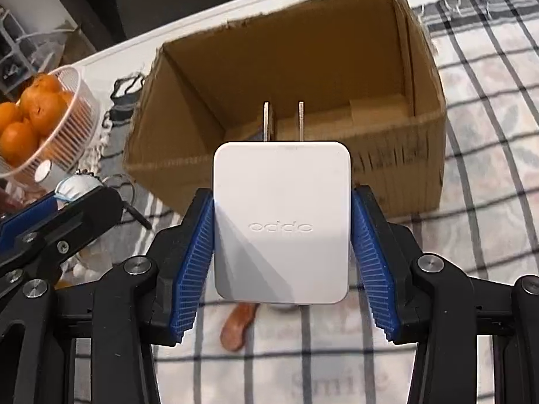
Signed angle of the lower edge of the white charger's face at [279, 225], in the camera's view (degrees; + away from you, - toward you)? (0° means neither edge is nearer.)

12

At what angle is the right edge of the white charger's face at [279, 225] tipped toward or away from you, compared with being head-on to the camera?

6° toward me.

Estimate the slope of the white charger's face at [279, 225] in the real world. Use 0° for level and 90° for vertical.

37°.

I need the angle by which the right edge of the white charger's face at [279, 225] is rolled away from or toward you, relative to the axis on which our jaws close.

5° toward me.

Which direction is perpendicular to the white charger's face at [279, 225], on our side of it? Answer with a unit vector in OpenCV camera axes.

[-0.12, 0.14, -0.98]

